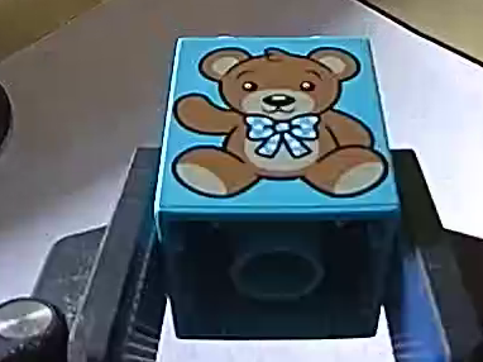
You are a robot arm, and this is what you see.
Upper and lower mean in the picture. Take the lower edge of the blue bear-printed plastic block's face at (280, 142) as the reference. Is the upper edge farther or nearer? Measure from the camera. Farther.
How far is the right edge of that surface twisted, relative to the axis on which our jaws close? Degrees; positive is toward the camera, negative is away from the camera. 0
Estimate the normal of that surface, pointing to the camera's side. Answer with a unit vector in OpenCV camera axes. x=-0.02, y=-0.68, z=-0.73
